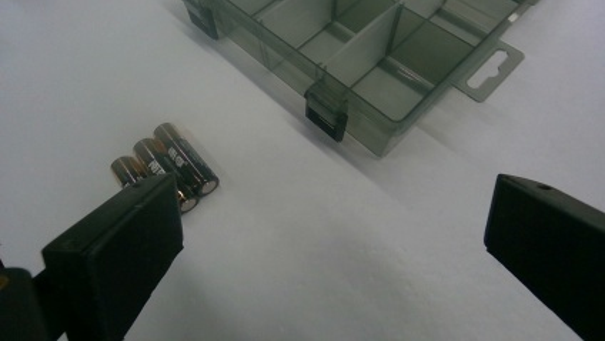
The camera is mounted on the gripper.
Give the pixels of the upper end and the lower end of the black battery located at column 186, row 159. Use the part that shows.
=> column 160, row 125 and column 211, row 192
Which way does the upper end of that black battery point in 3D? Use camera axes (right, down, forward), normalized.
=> x=-0.64, y=-0.72, z=0.25
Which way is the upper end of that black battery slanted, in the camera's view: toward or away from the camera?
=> away
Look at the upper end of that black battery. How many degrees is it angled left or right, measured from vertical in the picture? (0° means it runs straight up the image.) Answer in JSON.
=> {"direction": "left", "degrees": 37}
